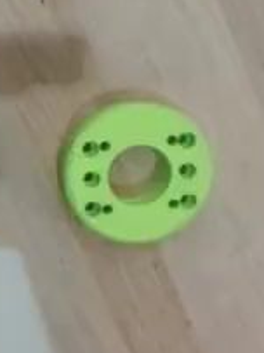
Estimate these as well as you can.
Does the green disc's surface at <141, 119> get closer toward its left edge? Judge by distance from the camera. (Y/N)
Y
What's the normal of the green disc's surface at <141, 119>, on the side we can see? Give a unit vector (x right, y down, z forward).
[0.35, 0.18, -0.92]
